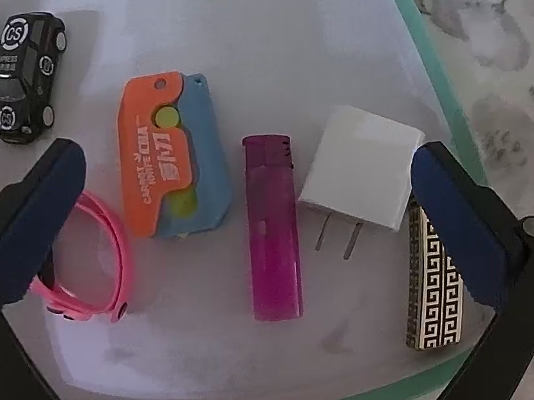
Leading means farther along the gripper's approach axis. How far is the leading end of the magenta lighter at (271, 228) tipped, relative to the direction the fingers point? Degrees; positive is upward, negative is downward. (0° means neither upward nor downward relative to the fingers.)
46
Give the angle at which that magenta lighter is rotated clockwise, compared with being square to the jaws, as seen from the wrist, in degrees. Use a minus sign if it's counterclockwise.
-5
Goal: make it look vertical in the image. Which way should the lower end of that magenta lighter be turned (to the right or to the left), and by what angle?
Turn it left by 5 deg.
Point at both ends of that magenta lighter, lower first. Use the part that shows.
(278, 320) and (263, 134)
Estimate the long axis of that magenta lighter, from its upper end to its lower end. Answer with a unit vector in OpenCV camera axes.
(0.08, 0.99, -0.07)
